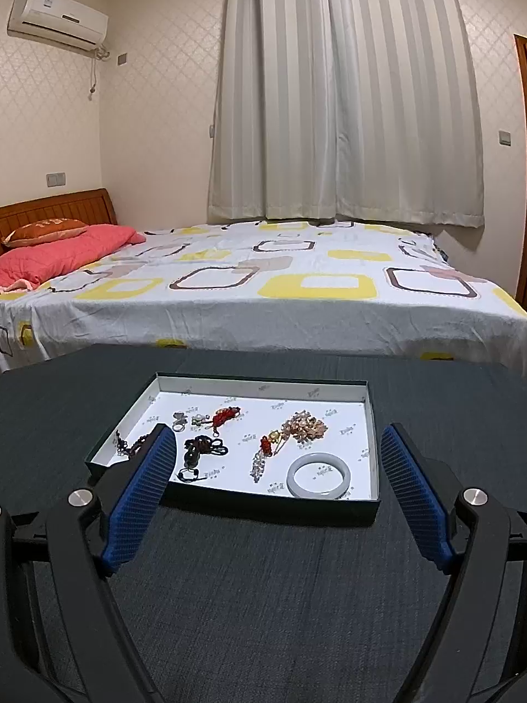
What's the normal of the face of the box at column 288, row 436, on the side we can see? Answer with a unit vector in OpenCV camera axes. (-0.07, -0.88, -0.47)
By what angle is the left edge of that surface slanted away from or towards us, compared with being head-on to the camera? away by 3°
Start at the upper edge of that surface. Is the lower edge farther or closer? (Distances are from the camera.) closer
